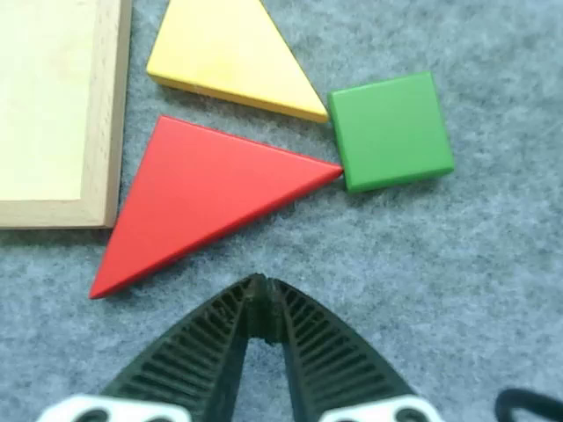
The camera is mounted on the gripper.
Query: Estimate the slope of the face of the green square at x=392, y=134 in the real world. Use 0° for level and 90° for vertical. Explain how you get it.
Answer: Normal (right, down, forward): (-0.10, -0.14, -0.98)
Up: (-0.10, -0.13, -0.99)
Result: 1 deg
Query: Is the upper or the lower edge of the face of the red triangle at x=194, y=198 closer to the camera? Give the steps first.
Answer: Normal (right, down, forward): (-0.13, -0.18, -0.98)
Result: lower
